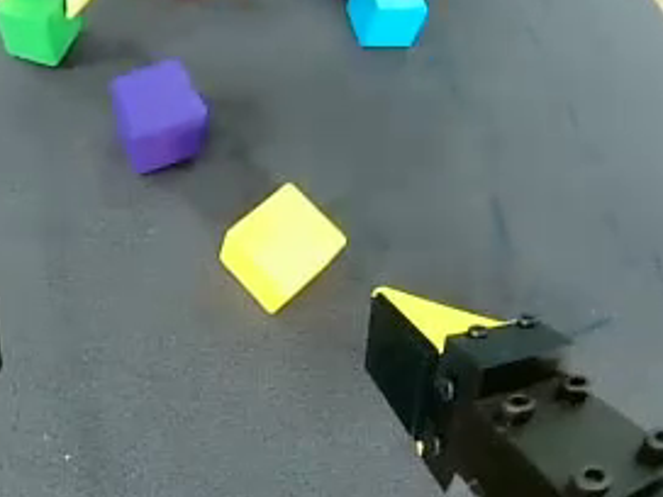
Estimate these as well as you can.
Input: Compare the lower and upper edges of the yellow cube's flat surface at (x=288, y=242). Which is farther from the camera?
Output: The upper edge
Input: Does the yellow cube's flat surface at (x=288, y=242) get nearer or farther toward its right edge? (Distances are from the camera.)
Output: Farther
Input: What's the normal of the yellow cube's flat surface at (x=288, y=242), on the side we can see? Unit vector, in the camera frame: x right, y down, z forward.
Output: (0.26, -0.33, -0.91)
